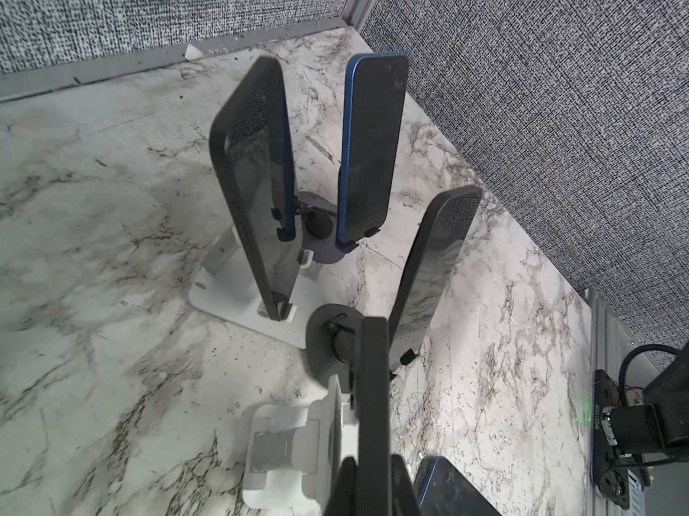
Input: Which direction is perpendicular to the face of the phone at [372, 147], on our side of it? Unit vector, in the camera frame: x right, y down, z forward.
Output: (0.73, 0.44, -0.53)
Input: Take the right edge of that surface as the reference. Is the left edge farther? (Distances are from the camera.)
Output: nope
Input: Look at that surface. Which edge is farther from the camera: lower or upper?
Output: lower
